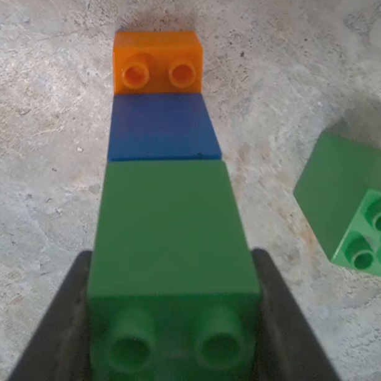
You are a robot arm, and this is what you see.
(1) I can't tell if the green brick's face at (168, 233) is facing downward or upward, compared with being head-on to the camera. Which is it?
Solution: up
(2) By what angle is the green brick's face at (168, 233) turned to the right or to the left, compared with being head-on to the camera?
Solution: right by 4°
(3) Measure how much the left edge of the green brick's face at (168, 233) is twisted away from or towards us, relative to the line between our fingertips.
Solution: towards by 2°
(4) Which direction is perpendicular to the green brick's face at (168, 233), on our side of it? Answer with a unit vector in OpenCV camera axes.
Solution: x=0.07, y=-0.79, z=-0.61
